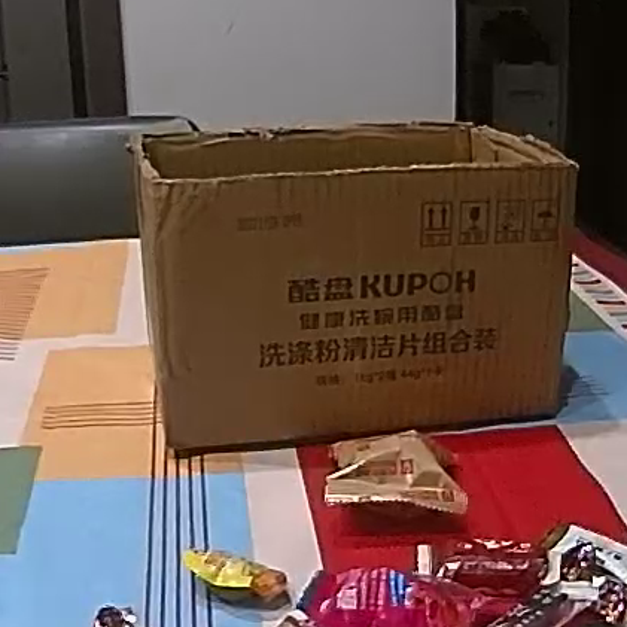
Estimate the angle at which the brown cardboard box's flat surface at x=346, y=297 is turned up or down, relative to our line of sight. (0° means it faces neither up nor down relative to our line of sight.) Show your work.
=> Normal (right, down, forward): x=0.21, y=0.36, z=-0.91
Result: 21° down
